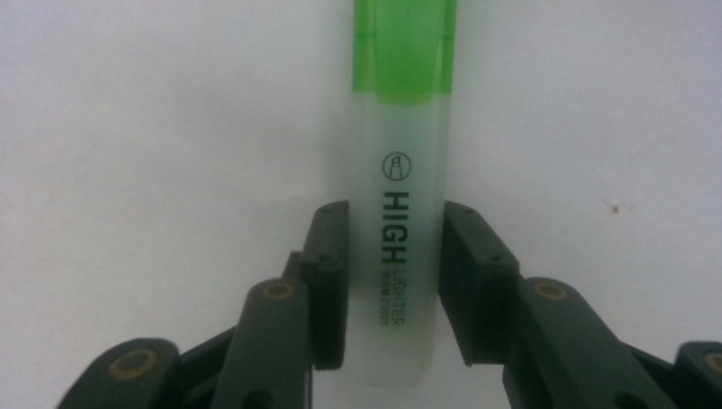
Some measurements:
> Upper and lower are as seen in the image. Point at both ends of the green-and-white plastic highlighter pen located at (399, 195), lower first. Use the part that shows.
(392, 386) and (406, 0)
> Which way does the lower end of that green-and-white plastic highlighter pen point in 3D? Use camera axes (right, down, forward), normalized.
(-0.01, 0.97, 0.23)
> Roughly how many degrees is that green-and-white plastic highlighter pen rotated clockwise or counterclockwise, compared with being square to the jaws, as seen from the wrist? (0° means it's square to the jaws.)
0 degrees
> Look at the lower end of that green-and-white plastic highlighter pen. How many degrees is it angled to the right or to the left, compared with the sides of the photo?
2 degrees left
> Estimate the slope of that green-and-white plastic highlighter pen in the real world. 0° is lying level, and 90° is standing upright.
0 degrees
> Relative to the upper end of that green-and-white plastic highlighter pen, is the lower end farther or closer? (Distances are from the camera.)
Farther
